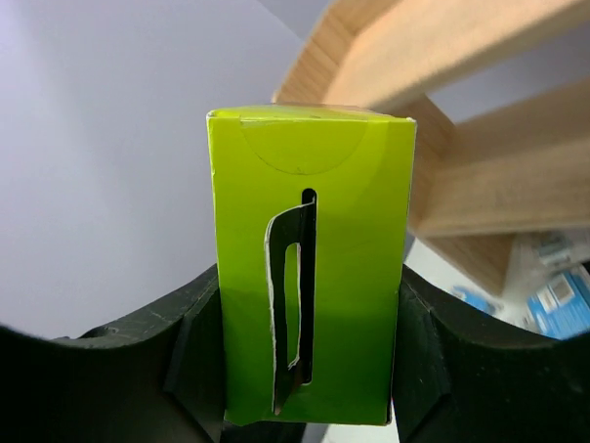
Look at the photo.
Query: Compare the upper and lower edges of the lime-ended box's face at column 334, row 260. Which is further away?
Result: Lower
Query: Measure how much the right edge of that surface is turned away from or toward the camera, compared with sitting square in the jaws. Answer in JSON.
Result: {"direction": "toward", "degrees": 1}
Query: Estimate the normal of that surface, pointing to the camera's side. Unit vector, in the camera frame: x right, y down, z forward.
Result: [-0.05, 0.33, -0.94]
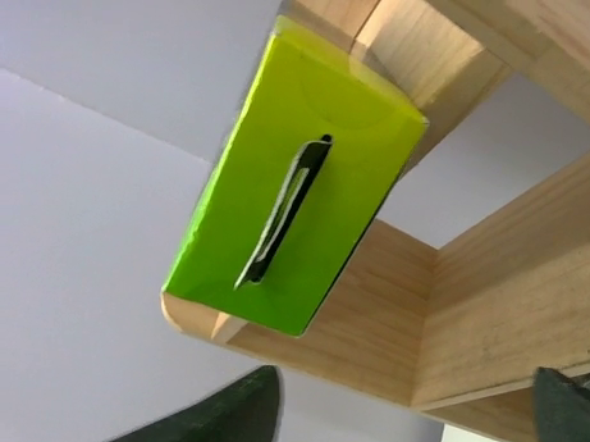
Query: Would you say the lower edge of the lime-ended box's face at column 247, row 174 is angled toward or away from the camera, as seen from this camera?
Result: Away
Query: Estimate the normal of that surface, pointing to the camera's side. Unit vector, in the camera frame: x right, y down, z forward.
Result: [0.01, 0.39, -0.92]
